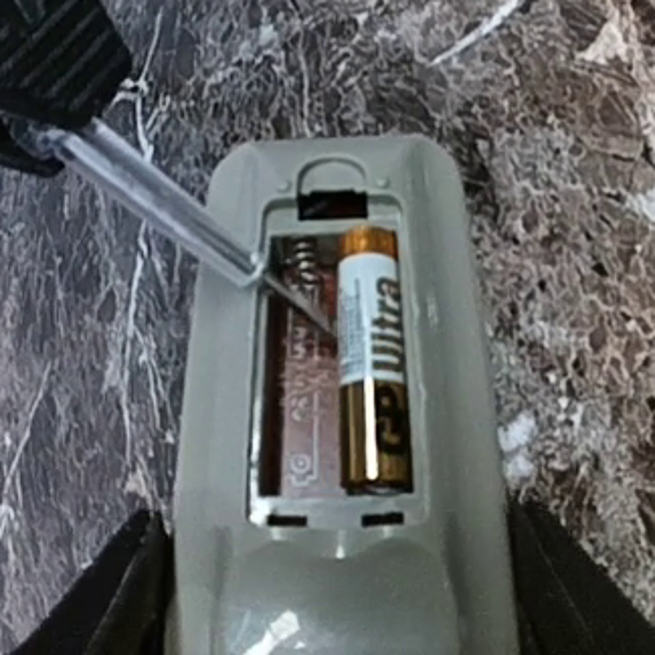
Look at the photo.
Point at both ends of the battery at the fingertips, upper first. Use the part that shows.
(366, 225) and (376, 493)
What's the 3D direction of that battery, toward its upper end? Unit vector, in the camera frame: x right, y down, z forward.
x=-0.01, y=-0.90, z=0.43
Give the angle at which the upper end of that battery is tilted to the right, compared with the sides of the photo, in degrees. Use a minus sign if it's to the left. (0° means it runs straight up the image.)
-2
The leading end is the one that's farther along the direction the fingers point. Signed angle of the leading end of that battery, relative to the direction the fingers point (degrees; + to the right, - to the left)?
0
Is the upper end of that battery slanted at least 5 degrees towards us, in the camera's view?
No
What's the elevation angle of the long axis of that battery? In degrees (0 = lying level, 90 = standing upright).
12 degrees
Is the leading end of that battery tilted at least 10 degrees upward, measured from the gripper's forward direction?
Yes
